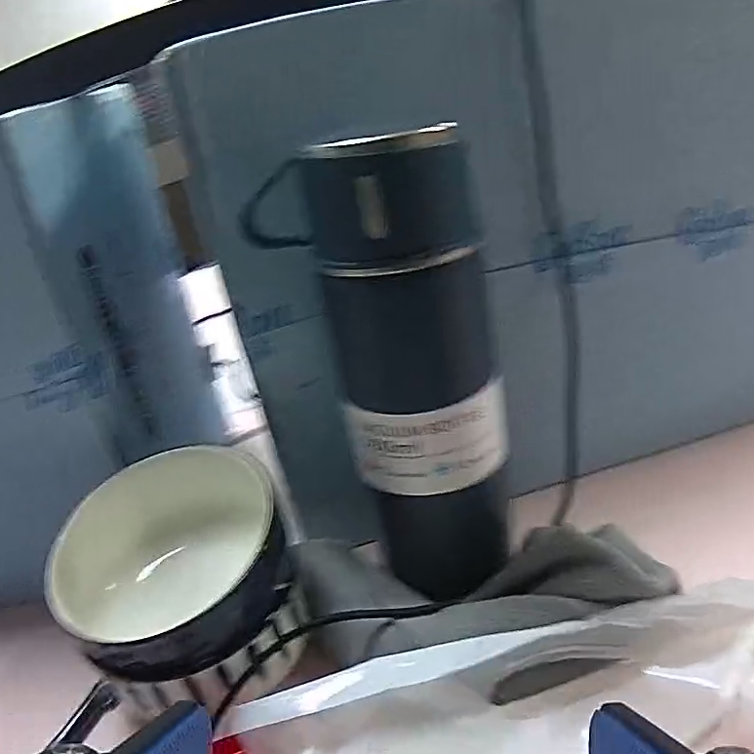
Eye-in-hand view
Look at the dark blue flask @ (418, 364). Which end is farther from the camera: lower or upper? lower
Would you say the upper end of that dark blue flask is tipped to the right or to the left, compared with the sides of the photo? left
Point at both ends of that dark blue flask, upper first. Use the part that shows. (373, 133) and (459, 598)
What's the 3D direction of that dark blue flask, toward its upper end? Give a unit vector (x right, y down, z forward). x=-0.19, y=-0.89, z=-0.41
